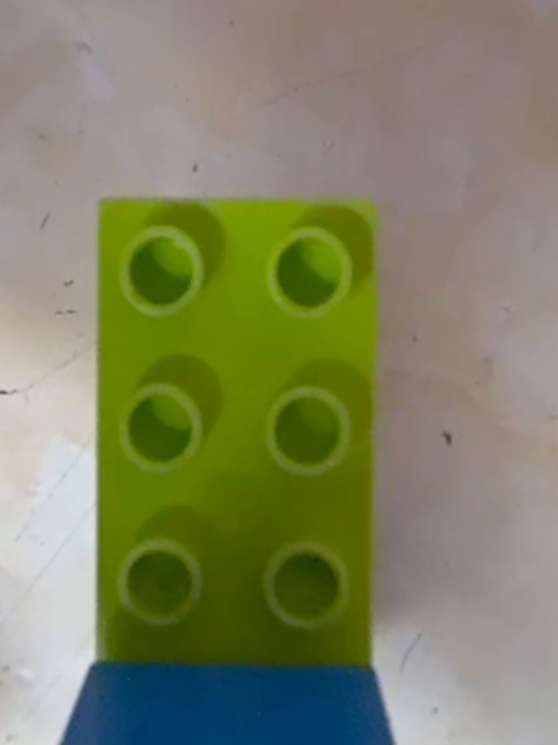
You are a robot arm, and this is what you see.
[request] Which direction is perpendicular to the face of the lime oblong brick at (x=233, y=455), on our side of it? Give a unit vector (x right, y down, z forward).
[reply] x=0.03, y=0.05, z=-1.00
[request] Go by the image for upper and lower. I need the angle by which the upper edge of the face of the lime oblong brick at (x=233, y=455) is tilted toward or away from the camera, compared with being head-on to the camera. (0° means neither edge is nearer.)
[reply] 7° toward
